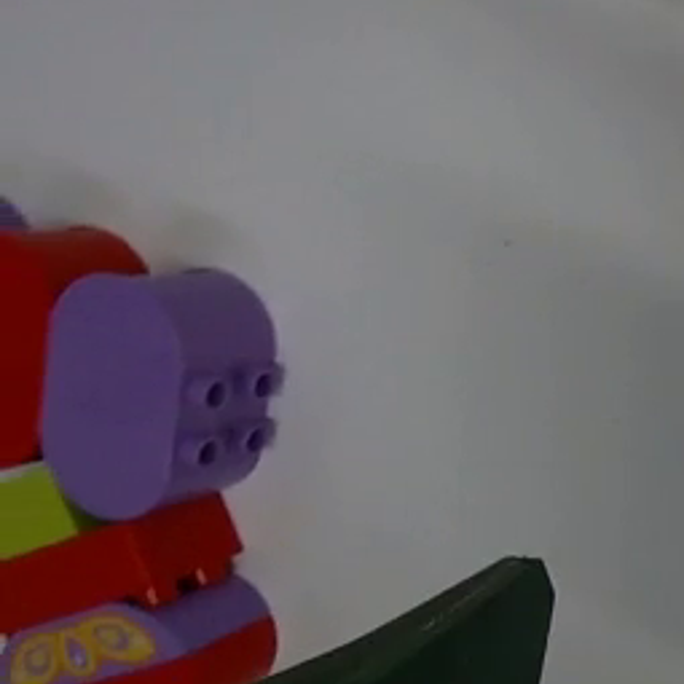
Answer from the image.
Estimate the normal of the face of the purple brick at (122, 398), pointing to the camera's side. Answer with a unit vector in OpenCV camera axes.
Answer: (-0.58, 0.10, -0.80)
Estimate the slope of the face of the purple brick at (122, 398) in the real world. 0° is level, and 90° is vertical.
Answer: 2°.
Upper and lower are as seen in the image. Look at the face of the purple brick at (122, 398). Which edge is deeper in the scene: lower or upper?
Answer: Lower.
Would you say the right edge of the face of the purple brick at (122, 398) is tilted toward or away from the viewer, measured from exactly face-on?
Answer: Toward.
